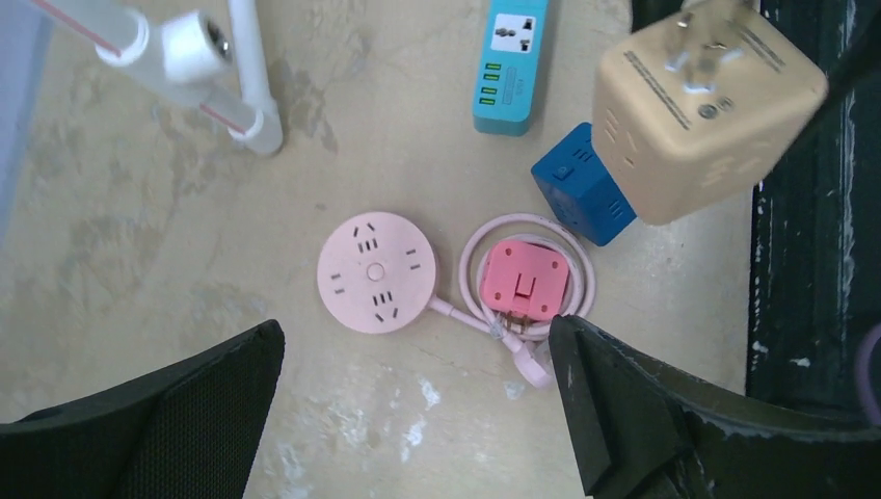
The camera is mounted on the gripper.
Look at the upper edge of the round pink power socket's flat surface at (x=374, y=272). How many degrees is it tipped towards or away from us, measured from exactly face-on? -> Away by 5 degrees.
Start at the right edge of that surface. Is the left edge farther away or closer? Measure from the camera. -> Farther away.
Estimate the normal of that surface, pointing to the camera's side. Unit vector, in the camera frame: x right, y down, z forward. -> x=-0.13, y=-0.14, z=-0.98
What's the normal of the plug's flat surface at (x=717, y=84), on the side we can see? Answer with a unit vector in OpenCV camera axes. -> x=-0.25, y=-0.35, z=-0.90
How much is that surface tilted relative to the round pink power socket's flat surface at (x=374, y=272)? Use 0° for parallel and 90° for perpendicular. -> 14 degrees.
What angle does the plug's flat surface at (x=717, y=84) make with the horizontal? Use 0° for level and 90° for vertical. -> 14 degrees.
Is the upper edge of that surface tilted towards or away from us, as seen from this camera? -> Away.
